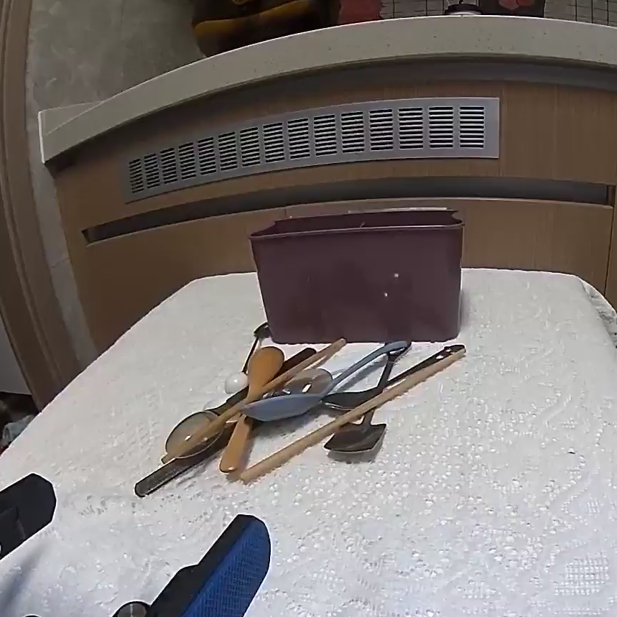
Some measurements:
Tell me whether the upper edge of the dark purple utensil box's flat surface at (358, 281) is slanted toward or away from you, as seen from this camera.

Toward.

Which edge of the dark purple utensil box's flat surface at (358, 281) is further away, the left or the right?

Left.

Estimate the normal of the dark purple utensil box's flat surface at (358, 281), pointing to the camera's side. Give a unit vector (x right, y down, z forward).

[-0.29, 0.41, -0.87]

